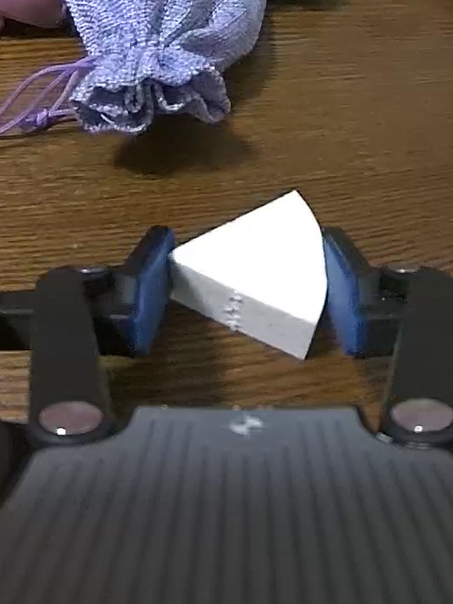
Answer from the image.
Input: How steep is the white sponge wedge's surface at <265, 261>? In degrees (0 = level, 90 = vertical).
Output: 1 deg
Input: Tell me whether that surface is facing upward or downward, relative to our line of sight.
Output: up
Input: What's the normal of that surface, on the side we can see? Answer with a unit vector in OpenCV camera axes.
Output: x=0.07, y=-0.53, z=-0.85
